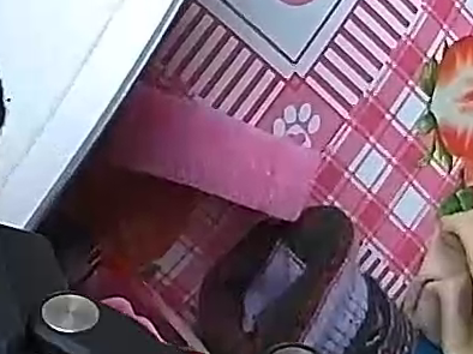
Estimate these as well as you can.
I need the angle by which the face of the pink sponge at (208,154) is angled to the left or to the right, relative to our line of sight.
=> 16 degrees right
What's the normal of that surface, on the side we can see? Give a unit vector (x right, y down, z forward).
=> (0.30, 0.15, -0.94)
